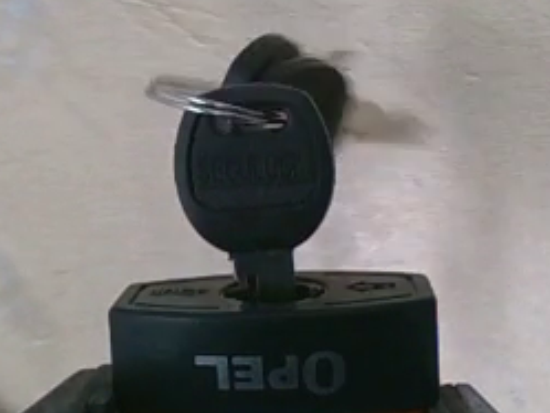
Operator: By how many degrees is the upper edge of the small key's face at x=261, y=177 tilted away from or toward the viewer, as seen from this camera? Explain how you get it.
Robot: Normal (right, down, forward): x=-0.04, y=0.07, z=-1.00
Result: toward the viewer by 2°
